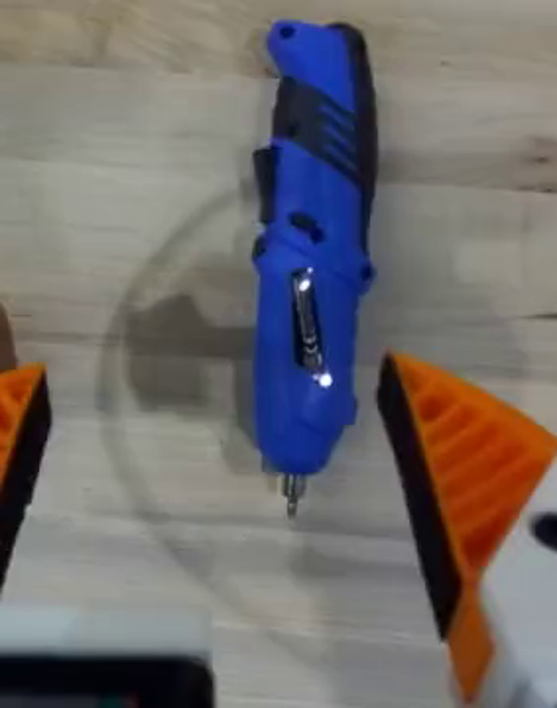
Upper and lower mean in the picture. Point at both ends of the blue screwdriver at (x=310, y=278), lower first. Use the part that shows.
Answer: (x=292, y=516) and (x=330, y=22)
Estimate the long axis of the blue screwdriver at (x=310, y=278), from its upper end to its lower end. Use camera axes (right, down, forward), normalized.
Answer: x=-0.08, y=0.99, z=0.07
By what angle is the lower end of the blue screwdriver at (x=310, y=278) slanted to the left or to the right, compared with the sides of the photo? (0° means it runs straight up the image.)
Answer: left by 4°
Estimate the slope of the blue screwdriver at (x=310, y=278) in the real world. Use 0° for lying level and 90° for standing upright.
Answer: 4°
